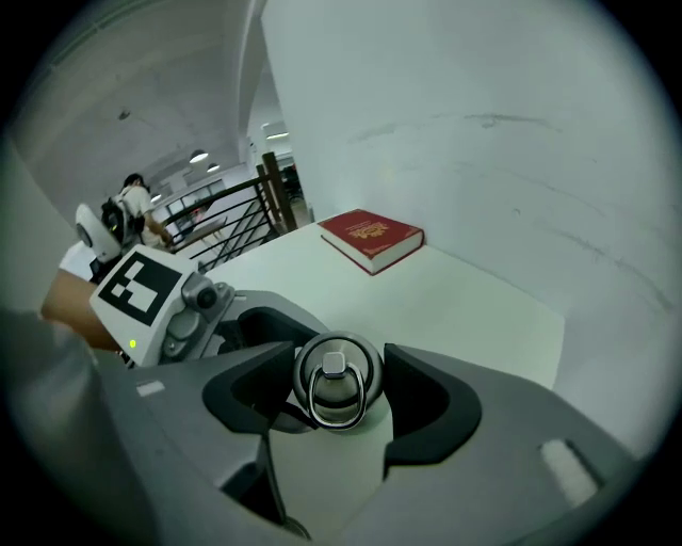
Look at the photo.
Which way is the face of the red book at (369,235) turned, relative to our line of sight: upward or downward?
up
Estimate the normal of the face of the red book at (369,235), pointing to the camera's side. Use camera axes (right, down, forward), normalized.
[-0.17, -0.77, -0.62]
